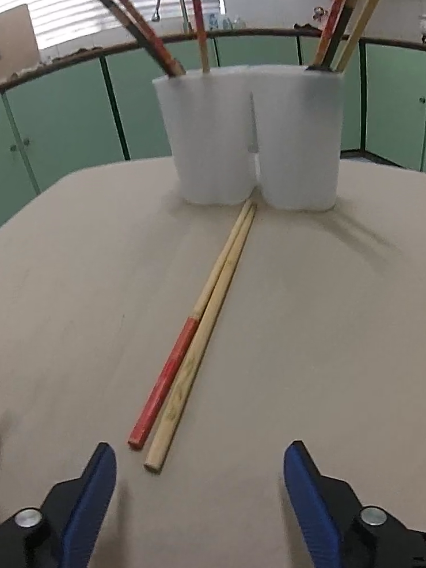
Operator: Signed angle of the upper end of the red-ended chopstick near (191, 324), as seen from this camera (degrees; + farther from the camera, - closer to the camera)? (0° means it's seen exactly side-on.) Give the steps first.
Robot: Ends: upper (250, 201); lower (134, 449)
Axis, lower to upper (right, down, forward): (0.28, -0.60, 0.75)
Result: 49
